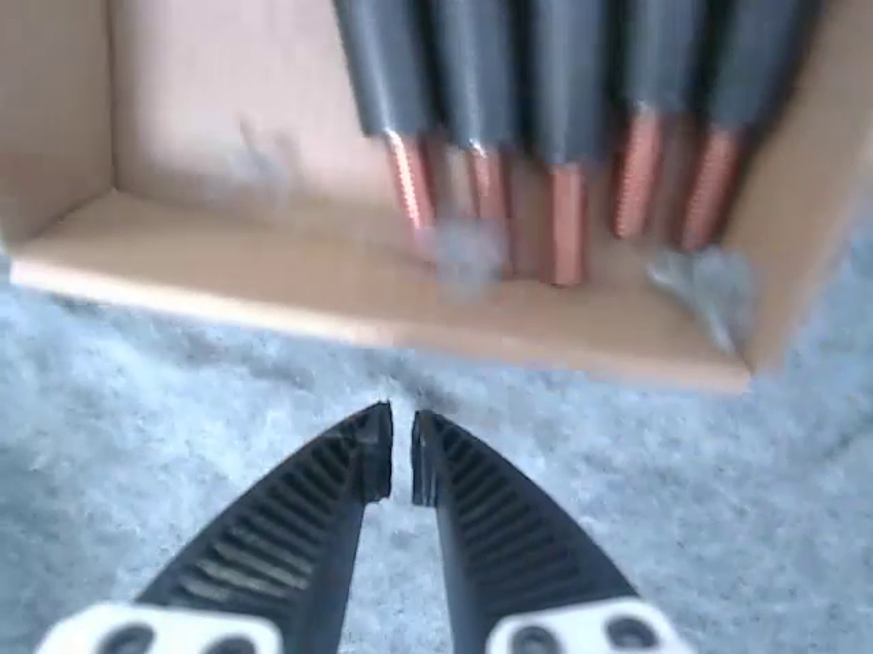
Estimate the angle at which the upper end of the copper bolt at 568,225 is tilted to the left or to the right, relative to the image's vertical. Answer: 0 degrees
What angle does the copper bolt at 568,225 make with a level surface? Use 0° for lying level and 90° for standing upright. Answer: 4 degrees
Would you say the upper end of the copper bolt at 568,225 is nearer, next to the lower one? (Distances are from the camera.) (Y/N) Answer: Y
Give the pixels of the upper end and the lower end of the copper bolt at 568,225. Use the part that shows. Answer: 568,164 and 568,285
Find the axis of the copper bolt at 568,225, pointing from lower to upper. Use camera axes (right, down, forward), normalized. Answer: (-0.10, -0.91, -0.41)
